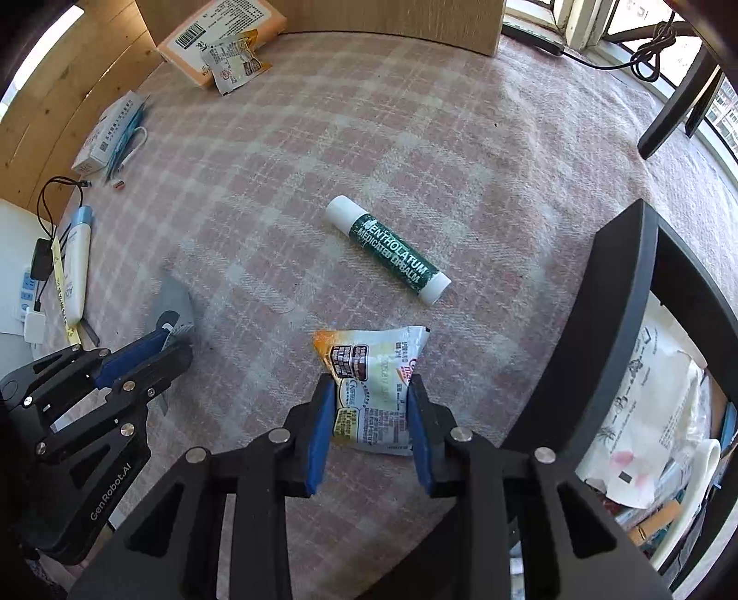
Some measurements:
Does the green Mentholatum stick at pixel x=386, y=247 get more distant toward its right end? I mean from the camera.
No.

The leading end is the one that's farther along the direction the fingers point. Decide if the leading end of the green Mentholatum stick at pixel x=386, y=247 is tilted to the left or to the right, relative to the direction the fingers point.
To the left.

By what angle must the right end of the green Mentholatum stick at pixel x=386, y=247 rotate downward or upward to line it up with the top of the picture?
Turn it 39 deg upward.

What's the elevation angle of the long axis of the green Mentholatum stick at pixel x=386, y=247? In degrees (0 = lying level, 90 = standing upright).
3 deg.

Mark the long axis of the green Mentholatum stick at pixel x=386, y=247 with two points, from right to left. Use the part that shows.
x=441, y=294 and x=329, y=203

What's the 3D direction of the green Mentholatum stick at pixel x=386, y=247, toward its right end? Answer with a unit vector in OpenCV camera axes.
(0.71, 0.65, -0.27)

